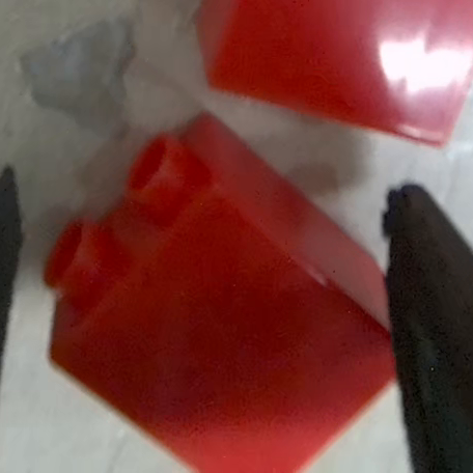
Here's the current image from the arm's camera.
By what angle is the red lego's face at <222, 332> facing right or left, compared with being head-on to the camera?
Right by 8°.
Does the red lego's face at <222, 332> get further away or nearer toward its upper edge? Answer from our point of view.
Nearer.
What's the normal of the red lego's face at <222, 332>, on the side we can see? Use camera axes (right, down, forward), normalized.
(0.12, 0.63, -0.76)
